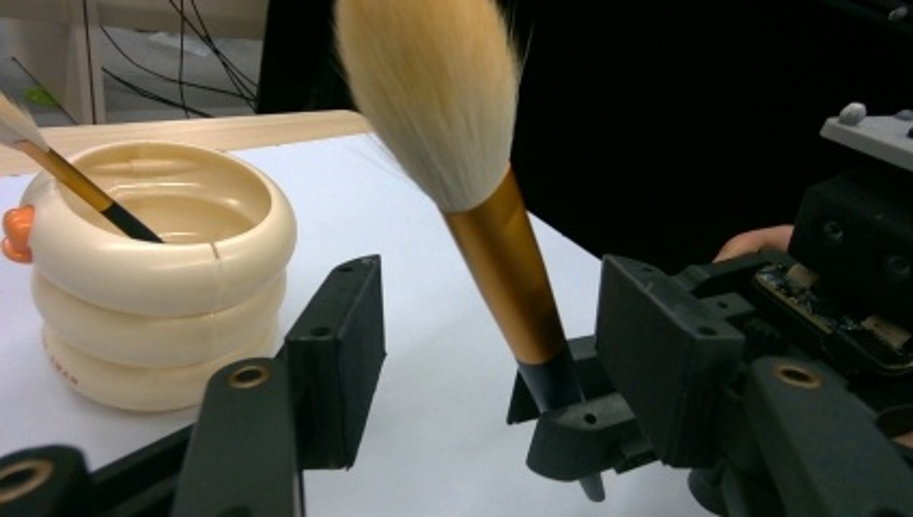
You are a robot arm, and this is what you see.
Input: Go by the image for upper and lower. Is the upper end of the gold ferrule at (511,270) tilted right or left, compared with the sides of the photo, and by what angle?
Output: Left by 21 degrees
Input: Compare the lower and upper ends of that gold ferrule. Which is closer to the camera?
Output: The upper end
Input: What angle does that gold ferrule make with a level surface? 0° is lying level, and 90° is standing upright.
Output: 50 degrees
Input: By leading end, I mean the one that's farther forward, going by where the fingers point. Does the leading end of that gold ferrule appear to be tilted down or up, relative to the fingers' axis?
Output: Down
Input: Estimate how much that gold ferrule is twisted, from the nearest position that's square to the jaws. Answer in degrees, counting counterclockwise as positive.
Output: 21
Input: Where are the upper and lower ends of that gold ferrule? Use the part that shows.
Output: (477,181) and (545,361)
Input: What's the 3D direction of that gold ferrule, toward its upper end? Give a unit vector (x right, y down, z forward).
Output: [-0.33, -0.69, -0.64]
